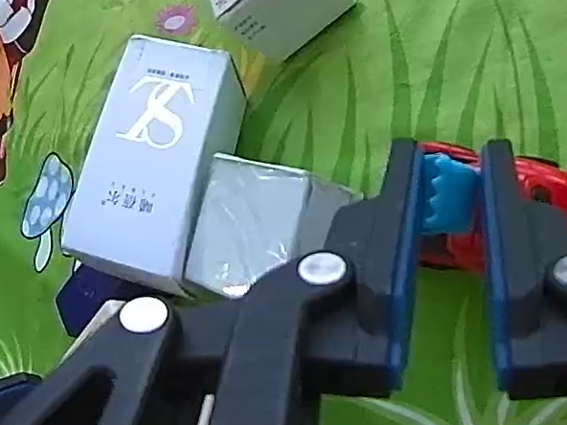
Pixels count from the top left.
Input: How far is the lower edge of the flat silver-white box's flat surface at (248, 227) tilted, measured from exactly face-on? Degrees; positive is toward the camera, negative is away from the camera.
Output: 12
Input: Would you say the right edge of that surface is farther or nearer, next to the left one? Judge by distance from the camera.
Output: Nearer.
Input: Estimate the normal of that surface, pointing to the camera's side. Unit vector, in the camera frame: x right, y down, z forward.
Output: (-0.59, -0.18, -0.79)
